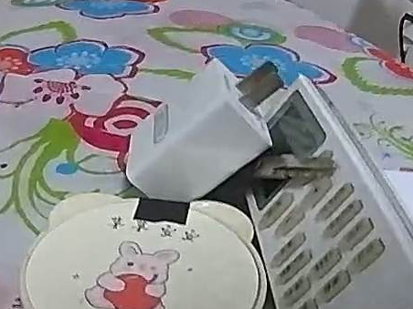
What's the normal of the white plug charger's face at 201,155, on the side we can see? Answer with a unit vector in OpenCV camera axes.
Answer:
(0.03, 0.41, -0.91)
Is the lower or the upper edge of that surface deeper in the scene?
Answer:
The lower edge.
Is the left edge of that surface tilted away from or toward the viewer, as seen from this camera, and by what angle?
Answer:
1° toward the viewer.
